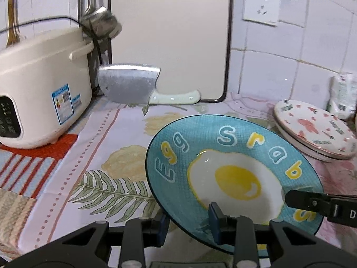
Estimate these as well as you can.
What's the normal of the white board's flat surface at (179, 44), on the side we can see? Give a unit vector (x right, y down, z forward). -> (-0.10, 0.43, -0.90)
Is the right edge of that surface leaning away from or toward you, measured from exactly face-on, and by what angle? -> toward by 6 deg
